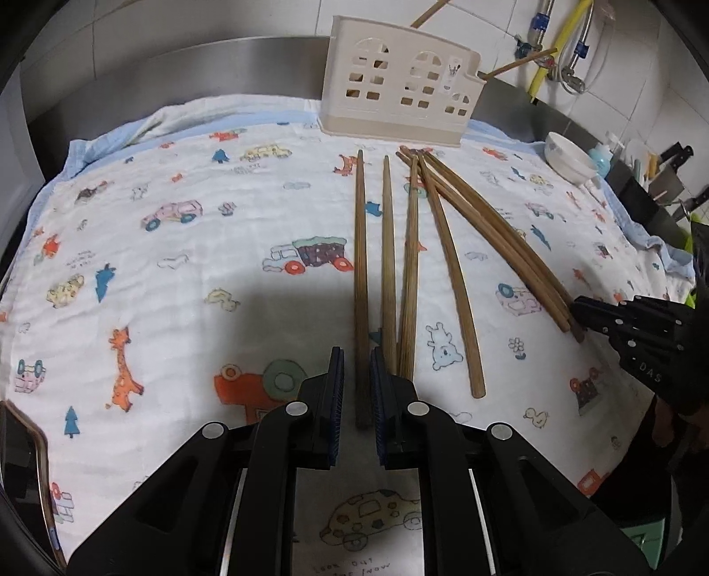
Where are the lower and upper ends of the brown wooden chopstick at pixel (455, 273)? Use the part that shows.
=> (478, 398) and (418, 152)
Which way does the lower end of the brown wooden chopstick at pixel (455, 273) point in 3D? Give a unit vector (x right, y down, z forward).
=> [-0.01, 0.83, -0.55]
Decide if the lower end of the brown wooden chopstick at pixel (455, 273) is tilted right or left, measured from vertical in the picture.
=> right
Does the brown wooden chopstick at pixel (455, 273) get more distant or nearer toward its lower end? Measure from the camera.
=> nearer
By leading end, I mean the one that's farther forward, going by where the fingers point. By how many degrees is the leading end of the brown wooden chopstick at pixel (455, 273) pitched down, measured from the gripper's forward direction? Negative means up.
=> -41
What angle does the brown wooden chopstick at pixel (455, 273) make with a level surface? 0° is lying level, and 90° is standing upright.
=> 1°
